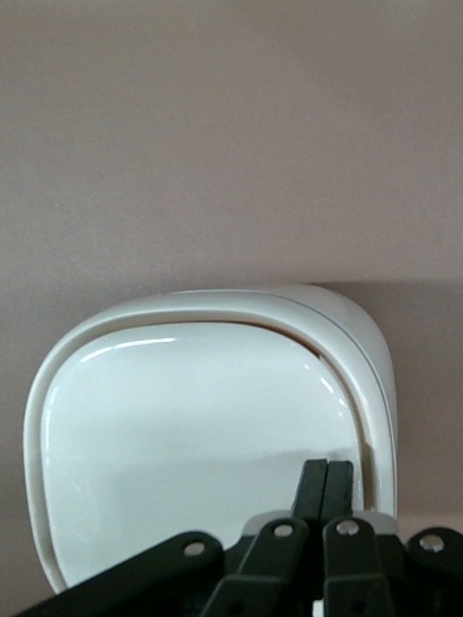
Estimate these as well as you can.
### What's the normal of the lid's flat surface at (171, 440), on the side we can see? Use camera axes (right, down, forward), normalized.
[-0.32, 0.11, -0.94]

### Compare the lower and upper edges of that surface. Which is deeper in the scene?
Lower.

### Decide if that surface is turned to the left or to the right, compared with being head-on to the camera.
Left.

